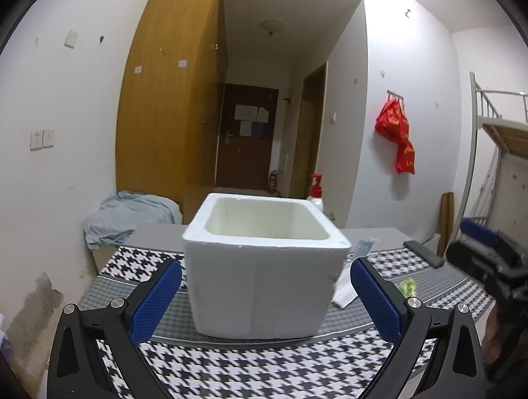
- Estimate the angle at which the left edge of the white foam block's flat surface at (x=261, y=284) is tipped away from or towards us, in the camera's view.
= 6 degrees towards
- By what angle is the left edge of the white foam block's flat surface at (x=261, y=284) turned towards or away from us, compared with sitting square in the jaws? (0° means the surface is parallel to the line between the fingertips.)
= 5 degrees towards
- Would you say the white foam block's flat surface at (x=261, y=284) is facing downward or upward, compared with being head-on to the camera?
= Down
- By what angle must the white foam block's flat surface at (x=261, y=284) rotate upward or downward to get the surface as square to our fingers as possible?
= Turn it 1 degree up
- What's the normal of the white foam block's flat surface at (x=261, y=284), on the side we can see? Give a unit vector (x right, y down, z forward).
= (0.09, 0.29, -0.95)
